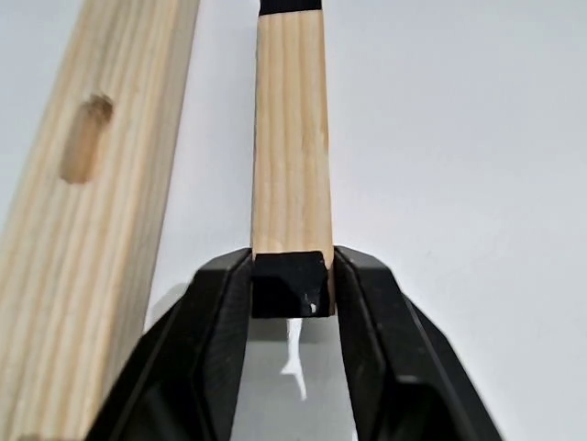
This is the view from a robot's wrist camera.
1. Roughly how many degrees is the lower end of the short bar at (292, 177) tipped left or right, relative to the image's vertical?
1 degree right
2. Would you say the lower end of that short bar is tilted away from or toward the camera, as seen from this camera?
toward
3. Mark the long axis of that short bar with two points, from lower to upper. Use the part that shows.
(294, 316) and (288, 0)
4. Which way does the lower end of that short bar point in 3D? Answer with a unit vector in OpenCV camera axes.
(0.02, 0.95, -0.31)
